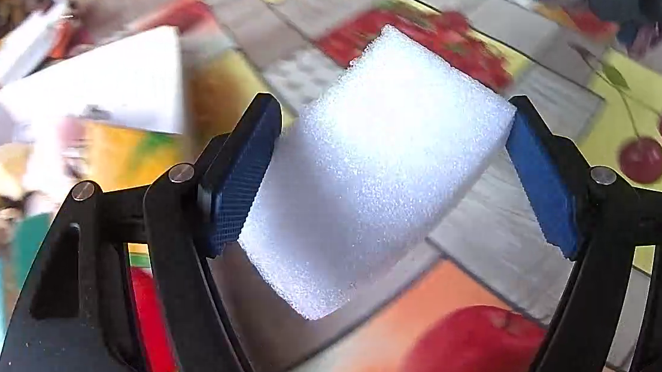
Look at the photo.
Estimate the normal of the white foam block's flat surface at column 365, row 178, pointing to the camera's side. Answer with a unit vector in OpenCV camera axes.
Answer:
x=-0.27, y=-0.19, z=-0.95
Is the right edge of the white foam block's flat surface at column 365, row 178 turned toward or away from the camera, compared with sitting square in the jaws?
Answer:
toward
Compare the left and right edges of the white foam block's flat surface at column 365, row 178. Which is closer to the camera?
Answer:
right
